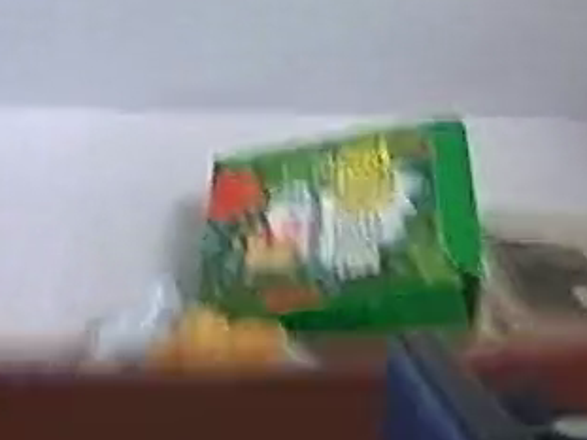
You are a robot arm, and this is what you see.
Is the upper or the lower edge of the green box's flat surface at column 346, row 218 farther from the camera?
the upper edge
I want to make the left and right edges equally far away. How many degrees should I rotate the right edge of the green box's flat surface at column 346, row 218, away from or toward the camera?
turn it 2 degrees away from the camera
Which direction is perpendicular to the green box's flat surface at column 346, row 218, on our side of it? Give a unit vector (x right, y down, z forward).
[-0.05, -0.66, -0.75]
